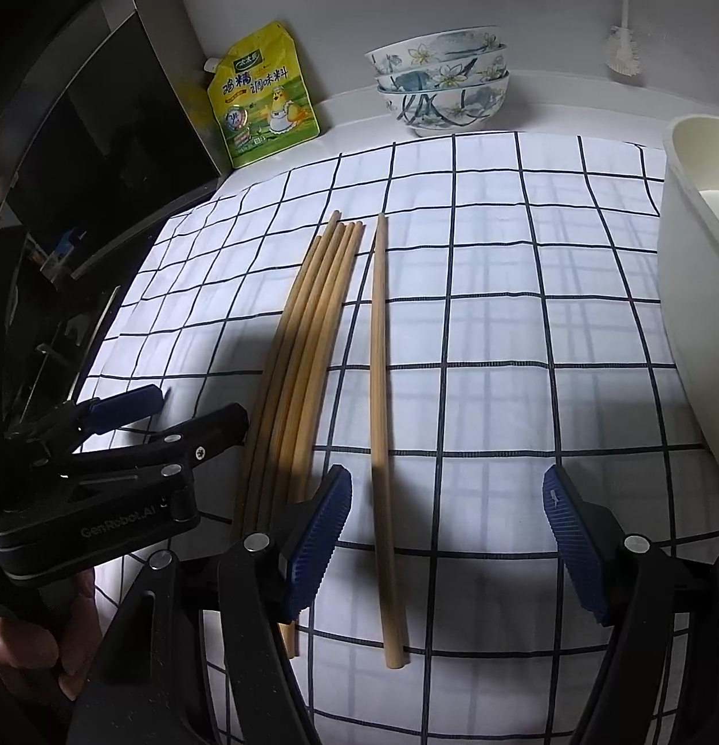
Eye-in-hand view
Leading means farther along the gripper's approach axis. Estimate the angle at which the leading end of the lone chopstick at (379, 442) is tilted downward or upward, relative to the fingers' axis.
upward by 49°
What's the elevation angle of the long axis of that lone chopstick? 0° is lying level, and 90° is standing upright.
0°
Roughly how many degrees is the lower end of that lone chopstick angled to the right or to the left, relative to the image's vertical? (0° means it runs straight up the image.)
to the right by 2°
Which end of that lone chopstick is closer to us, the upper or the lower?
the lower end
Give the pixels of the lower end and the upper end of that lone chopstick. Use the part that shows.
(396, 668) and (382, 214)
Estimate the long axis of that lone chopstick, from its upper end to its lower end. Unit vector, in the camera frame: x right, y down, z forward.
[-0.02, 0.87, -0.49]
